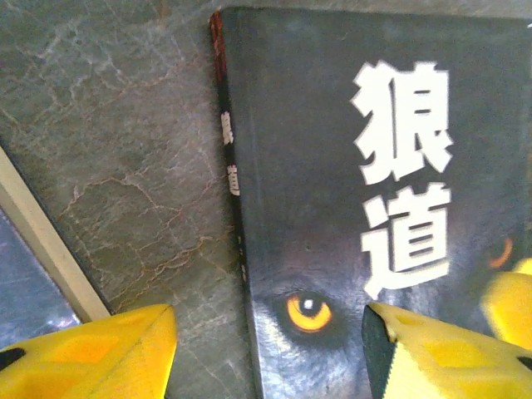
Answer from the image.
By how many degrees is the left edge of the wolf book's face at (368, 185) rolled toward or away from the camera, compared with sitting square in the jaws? 22° toward
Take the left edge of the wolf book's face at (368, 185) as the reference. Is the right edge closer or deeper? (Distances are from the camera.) Deeper
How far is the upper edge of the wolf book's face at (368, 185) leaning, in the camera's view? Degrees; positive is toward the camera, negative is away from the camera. 6
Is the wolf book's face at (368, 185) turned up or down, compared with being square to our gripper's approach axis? Up
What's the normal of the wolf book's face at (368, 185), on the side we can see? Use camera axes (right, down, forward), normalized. (0.36, 0.12, -0.93)
